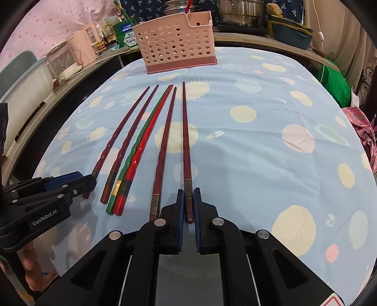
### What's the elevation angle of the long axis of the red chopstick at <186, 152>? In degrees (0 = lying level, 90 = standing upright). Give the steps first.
Ends: lower <189, 223>; upper <183, 82>
Axis, upper to lower (right, down, forward): (0.04, 0.79, -0.62)
Up: (-0.17, -0.59, -0.79)
Result: 1°.

